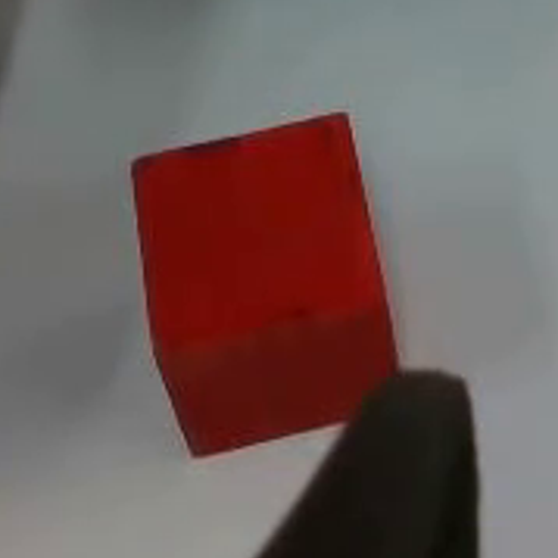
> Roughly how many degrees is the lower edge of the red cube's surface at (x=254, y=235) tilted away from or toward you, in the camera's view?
31 deg toward me
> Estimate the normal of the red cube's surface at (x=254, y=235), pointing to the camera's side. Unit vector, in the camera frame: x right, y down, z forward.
x=-0.14, y=-0.49, z=-0.86
